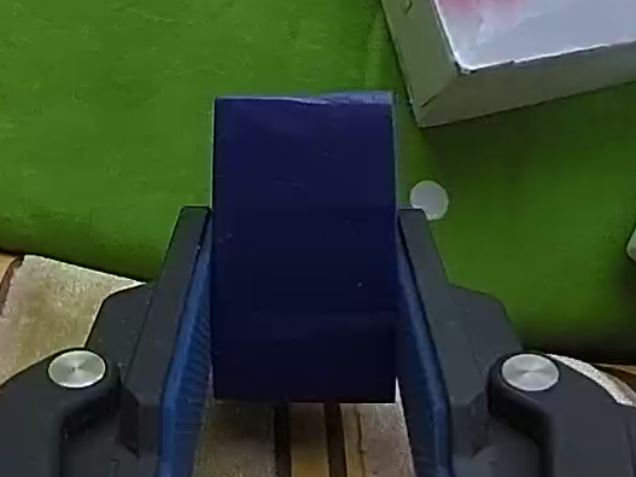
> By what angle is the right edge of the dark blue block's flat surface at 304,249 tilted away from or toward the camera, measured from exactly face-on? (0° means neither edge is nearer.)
Toward by 1°
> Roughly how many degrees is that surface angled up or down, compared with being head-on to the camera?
Down by 3°
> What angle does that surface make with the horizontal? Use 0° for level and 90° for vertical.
15°
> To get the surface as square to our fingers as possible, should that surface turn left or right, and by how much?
Turn it right by 2°
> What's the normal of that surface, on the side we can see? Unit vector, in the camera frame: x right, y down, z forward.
x=0.01, y=0.04, z=-1.00
